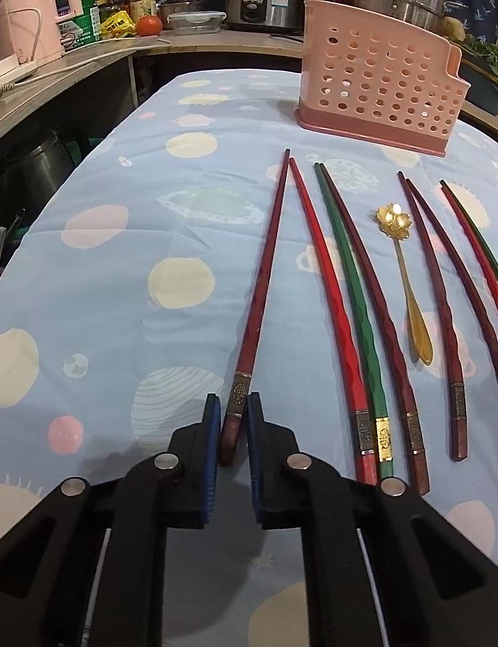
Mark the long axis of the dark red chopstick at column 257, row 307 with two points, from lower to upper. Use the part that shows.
column 222, row 465 and column 287, row 148

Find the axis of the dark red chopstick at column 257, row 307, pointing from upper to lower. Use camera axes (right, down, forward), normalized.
x=-0.19, y=0.85, z=-0.50

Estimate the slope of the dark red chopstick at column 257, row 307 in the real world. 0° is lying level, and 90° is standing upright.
0°

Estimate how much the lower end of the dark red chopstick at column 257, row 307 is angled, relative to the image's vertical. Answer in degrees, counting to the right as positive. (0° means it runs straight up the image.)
-12

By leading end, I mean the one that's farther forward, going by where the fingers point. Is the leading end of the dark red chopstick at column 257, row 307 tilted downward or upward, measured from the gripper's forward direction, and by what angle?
upward by 45°

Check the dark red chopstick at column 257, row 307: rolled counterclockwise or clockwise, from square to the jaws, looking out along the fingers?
clockwise

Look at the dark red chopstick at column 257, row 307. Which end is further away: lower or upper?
the upper end

